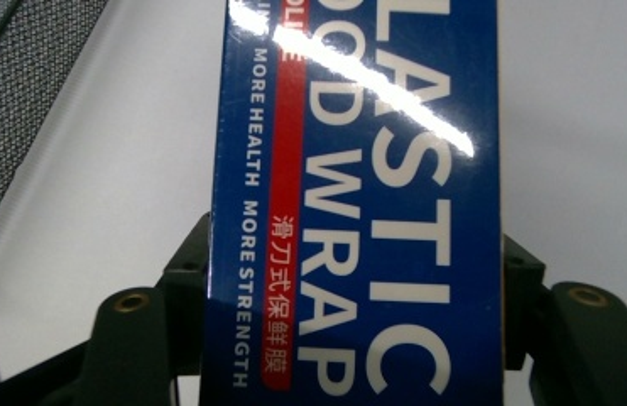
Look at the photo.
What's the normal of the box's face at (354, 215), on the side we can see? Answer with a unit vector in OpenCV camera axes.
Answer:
x=-0.01, y=-0.10, z=-0.99
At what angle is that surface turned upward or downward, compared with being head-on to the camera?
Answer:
Up by 4°.
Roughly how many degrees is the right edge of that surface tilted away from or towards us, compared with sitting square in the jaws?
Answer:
Towards by 2°.
